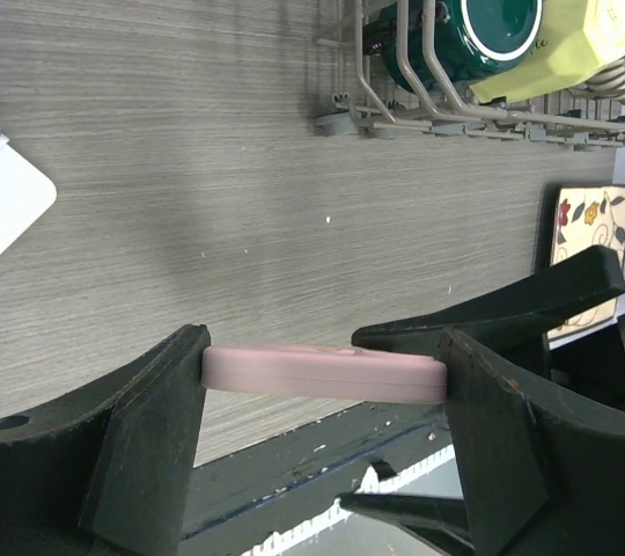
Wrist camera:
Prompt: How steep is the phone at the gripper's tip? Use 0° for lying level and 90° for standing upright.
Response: 34 deg.

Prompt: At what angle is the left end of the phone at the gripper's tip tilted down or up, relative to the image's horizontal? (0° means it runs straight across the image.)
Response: 4 deg up.

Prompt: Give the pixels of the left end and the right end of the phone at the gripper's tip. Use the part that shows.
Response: column 201, row 366 and column 447, row 382

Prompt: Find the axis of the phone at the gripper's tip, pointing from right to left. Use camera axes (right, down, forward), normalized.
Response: x=-1.00, y=-0.07, z=0.01

